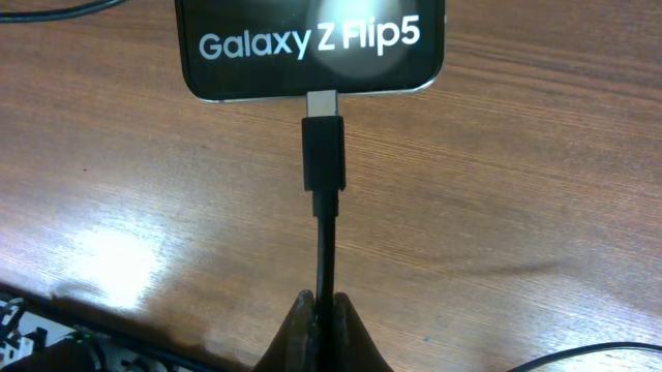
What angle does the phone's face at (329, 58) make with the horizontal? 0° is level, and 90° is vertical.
16°
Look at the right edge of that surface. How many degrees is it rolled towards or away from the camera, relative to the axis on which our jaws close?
3° towards the camera
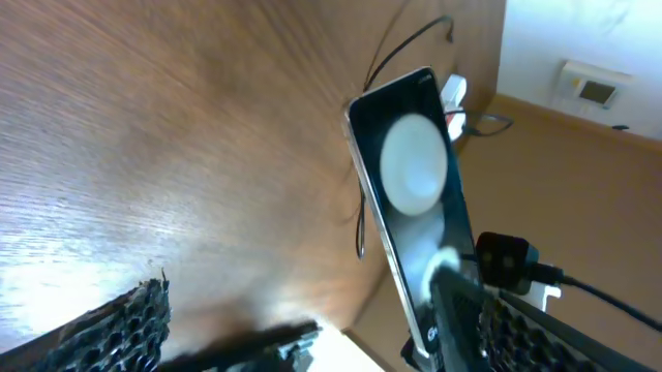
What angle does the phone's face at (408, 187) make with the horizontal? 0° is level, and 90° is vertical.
33°
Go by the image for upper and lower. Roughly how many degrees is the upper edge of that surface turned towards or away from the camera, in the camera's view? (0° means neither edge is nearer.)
7° towards the camera
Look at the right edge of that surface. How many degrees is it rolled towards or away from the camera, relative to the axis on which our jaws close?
34° away from the camera
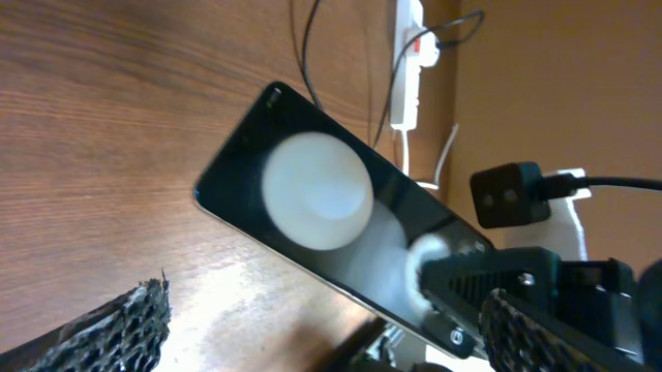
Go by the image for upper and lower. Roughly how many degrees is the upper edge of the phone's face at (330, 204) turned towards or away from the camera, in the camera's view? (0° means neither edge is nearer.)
10° away from the camera
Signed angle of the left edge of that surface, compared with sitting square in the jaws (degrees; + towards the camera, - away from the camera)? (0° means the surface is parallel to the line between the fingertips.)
26
